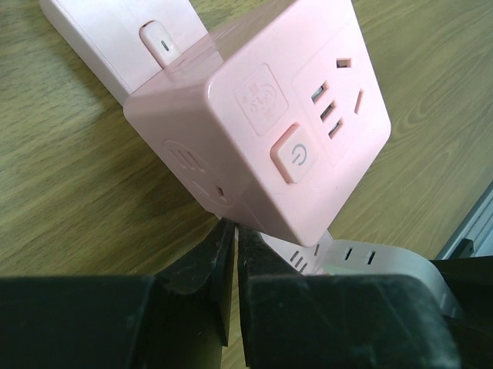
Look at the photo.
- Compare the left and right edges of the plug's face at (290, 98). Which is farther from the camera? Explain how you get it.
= Normal (right, down, forward): x=0.55, y=0.12, z=-0.83
Result: Right.
